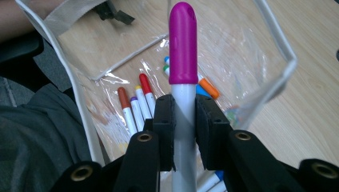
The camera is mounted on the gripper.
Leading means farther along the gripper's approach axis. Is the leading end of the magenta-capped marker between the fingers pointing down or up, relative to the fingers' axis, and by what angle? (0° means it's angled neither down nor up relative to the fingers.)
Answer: Up by 70 deg.
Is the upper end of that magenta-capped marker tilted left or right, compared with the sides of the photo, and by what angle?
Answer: Left by 1 deg.
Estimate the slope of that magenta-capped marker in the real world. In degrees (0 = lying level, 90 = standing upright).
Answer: 15 deg.
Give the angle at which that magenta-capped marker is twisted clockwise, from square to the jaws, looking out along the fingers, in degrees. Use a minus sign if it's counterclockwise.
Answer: -1
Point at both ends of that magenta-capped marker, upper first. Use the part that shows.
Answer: [181, 2] and [183, 84]
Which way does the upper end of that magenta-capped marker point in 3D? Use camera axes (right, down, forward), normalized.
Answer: x=-0.02, y=-1.00, z=0.03
